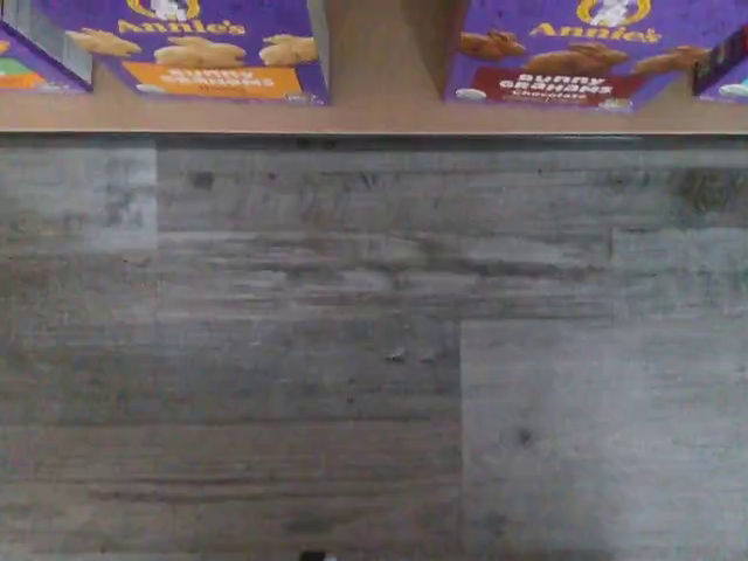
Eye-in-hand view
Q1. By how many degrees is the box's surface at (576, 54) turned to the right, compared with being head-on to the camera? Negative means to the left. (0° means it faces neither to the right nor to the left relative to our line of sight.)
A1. -4

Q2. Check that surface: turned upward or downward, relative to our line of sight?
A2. Downward

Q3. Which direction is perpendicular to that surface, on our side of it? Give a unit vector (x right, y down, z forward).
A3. x=-0.07, y=1.00, z=-0.04

